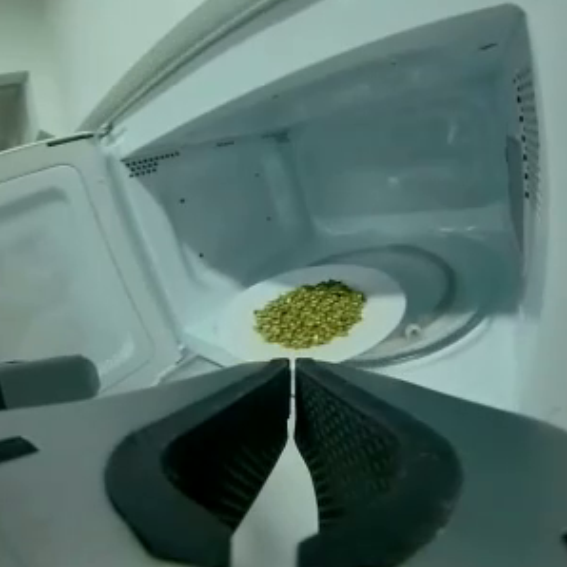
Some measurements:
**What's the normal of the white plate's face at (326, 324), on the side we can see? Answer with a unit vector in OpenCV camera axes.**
(-0.28, -0.81, -0.51)

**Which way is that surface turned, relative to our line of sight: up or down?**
Up

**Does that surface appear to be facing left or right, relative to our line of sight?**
Left

